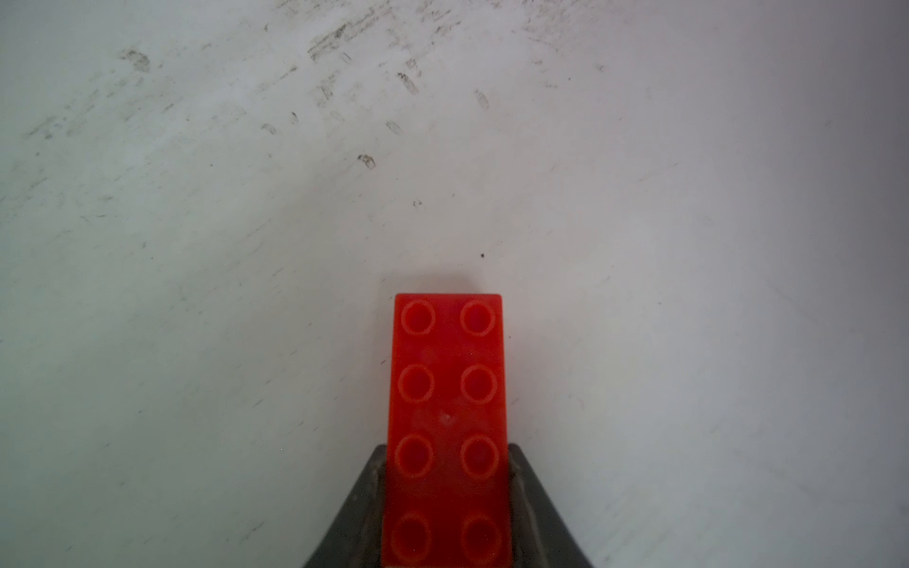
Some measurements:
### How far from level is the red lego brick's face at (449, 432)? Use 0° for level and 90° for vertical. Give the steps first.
Normal (right, down, forward): x=0.00, y=-0.27, z=-0.96
Up: x=-0.06, y=-0.26, z=-0.96
Result: 4 deg

